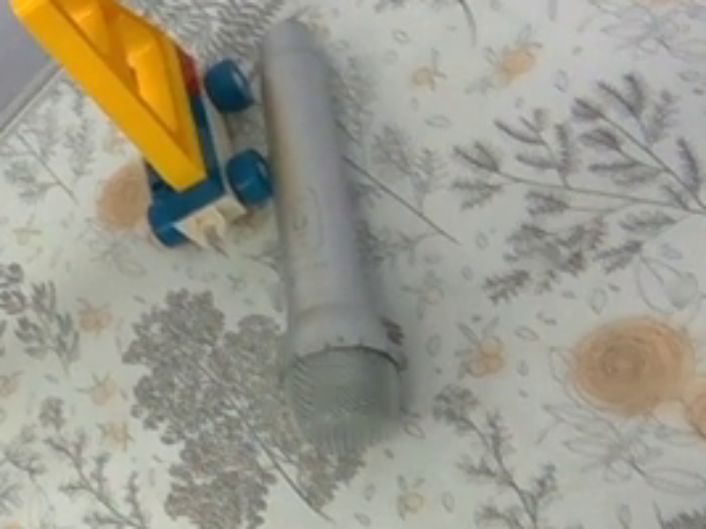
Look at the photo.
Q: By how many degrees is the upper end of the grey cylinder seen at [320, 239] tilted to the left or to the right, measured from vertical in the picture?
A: to the left by 10 degrees
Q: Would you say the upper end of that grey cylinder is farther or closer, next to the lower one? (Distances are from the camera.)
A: farther
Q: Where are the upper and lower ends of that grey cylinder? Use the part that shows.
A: [283, 22] and [355, 450]
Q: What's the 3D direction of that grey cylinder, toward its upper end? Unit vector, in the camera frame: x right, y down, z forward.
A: (-0.15, -0.78, 0.60)
